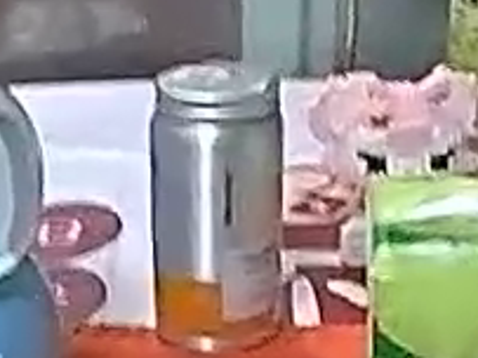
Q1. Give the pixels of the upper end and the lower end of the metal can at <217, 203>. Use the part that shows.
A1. <214, 59> and <222, 348>

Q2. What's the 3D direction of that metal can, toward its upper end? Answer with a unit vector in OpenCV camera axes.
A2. x=-0.03, y=-0.95, z=-0.32

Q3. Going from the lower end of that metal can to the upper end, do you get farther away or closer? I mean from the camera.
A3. Closer

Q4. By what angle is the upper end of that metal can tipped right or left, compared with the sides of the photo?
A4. Left by 2°

